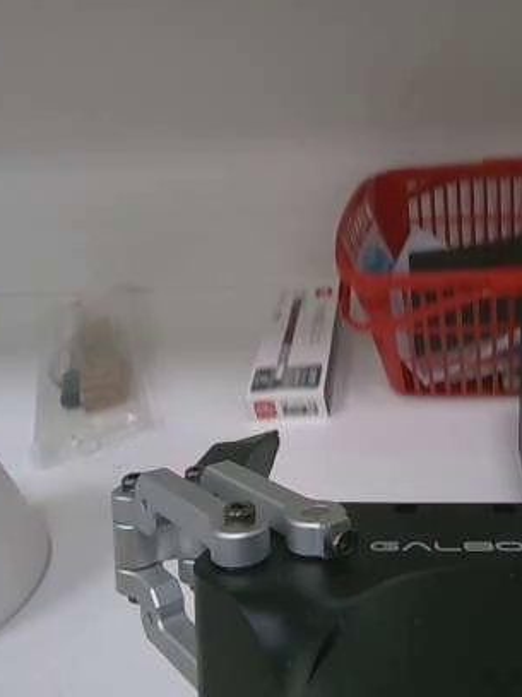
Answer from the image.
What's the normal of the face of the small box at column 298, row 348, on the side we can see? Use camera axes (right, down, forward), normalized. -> [-0.22, -0.79, -0.57]
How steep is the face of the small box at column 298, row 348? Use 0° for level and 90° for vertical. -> 1°
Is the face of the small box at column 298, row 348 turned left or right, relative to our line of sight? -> left
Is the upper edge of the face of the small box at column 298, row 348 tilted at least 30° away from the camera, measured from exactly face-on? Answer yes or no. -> yes
